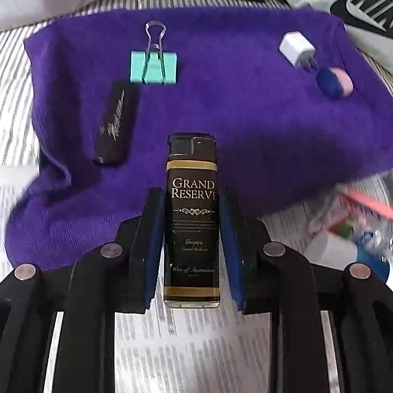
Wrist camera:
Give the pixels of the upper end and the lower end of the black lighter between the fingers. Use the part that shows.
(194, 133) and (190, 307)
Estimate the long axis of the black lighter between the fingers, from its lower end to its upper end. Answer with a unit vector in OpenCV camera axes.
x=0.01, y=-0.98, z=0.22
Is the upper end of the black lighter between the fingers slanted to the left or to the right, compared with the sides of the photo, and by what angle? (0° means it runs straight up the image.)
to the right by 1°
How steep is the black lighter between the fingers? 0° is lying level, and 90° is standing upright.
9°
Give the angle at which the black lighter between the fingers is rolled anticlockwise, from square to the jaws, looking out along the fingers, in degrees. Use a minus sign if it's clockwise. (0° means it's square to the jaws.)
-2
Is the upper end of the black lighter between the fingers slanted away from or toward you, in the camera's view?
away from me
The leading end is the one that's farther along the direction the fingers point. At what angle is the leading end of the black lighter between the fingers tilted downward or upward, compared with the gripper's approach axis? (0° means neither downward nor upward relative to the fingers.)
upward by 47°
